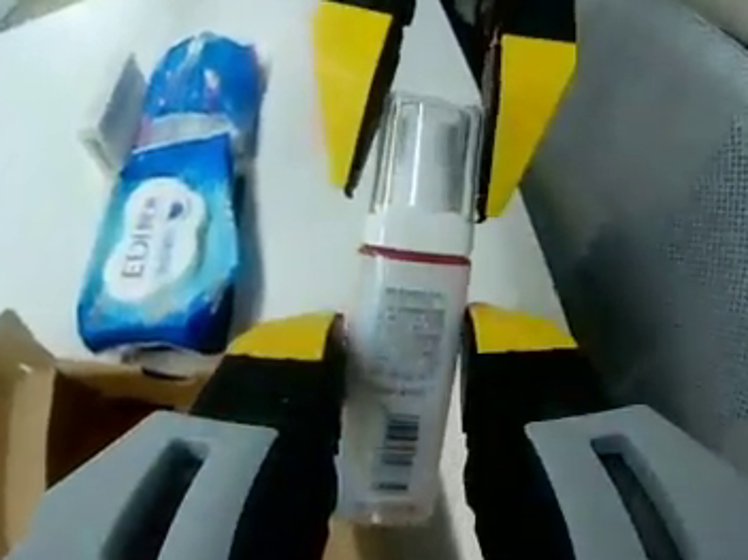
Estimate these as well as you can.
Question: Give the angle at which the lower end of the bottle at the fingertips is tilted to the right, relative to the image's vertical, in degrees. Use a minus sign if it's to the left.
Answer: -7

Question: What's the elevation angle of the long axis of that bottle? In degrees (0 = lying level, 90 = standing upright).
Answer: 26°

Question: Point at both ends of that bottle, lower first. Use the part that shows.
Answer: (379,525) and (434,97)

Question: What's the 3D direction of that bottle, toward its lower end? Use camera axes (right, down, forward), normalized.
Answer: (-0.13, 0.99, 0.04)

